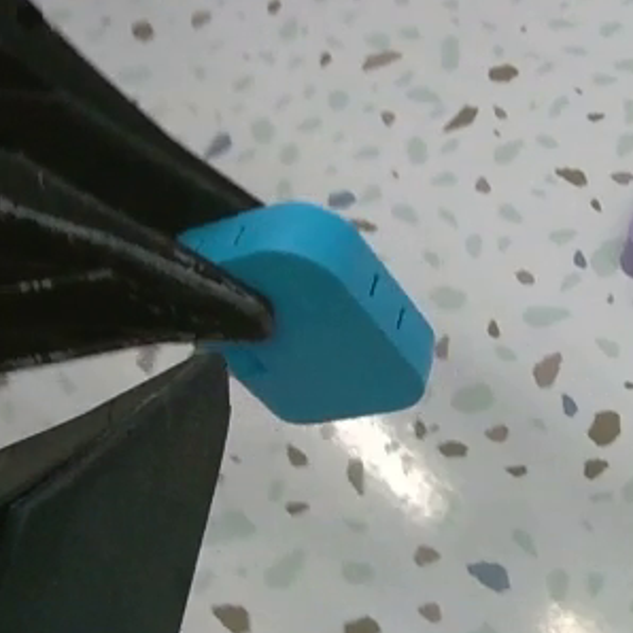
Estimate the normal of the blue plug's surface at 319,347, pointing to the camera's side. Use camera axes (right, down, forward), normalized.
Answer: [-0.23, 0.73, -0.64]
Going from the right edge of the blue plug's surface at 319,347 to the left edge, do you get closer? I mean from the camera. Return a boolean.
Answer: false
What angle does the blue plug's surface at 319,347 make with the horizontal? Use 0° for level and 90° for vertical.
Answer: 76 degrees
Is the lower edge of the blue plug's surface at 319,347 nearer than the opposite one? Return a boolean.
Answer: false
